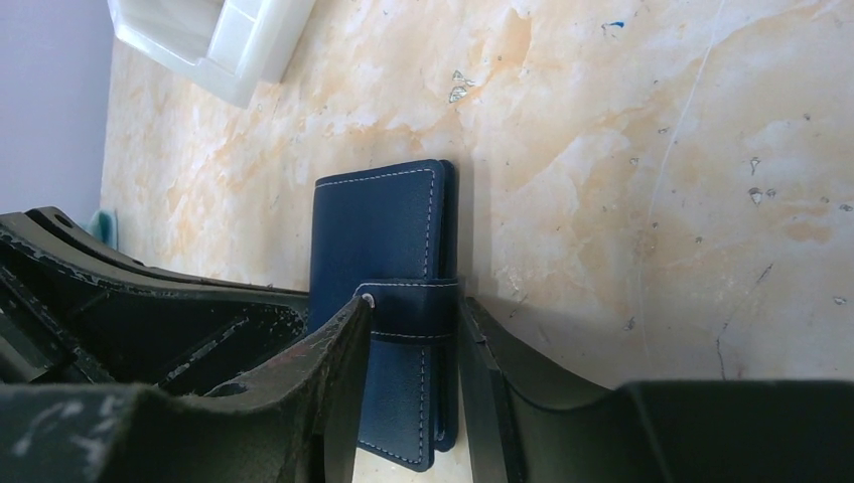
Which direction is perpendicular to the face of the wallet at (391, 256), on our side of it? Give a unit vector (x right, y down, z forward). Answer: (-0.65, -0.10, -0.75)
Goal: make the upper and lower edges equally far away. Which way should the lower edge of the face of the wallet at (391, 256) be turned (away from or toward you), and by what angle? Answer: Turn it away from me by 6°
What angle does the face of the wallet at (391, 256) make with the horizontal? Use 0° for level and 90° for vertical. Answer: 3°
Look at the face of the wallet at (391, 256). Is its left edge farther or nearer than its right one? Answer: Farther
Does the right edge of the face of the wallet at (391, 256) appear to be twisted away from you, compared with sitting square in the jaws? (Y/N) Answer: N
